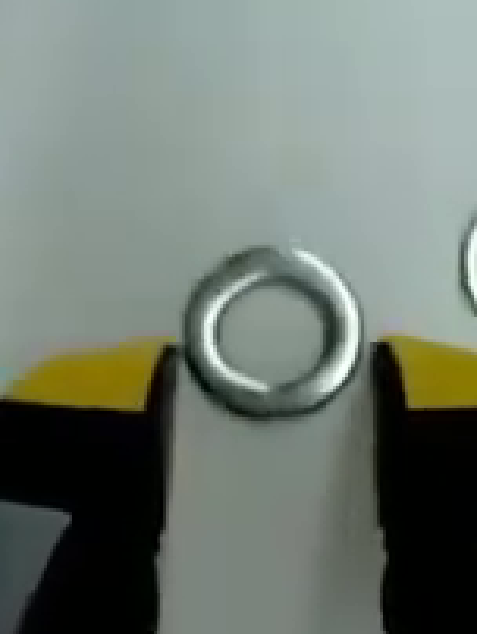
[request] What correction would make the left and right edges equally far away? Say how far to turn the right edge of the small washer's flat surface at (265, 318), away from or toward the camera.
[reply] turn it 2° away from the camera
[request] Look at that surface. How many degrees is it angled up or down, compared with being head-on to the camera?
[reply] 7° up
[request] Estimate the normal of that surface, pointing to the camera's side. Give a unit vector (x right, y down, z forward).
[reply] (-0.06, -0.13, -0.99)
